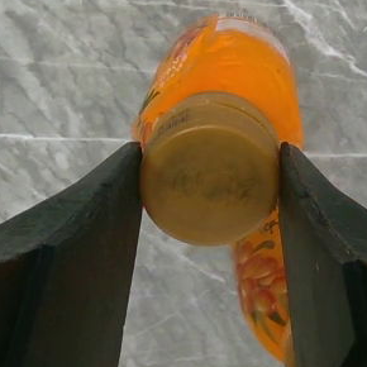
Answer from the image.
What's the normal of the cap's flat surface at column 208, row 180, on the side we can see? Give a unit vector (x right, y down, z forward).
[0.00, 0.43, -0.90]

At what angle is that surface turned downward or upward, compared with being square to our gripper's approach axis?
up by 34 deg

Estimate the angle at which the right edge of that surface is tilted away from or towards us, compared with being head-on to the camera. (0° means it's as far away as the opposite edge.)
away by 3 deg

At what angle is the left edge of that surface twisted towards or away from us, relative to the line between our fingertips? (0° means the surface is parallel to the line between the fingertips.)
towards by 5 deg

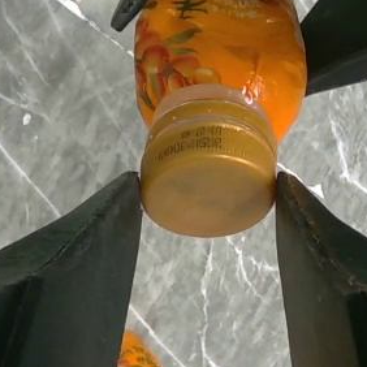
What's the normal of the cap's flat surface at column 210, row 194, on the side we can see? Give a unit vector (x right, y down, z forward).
[-0.01, 0.77, -0.64]

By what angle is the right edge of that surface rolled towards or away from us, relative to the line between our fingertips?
away by 3 deg

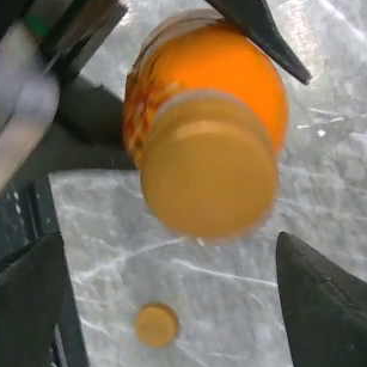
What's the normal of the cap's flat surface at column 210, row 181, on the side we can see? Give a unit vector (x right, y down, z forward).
[-0.07, 0.45, -0.89]

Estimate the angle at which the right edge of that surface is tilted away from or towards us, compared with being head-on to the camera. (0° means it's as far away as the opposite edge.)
towards by 1 deg

